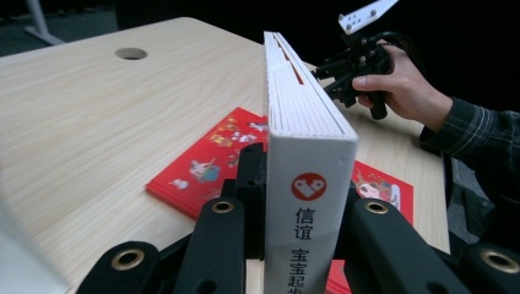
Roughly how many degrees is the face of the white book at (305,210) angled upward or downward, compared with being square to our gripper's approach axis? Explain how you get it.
Normal (right, down, forward): (-0.04, 0.44, -0.90)
Fingers: (0.00, -0.30, 0.95)
Result: 9 degrees downward.
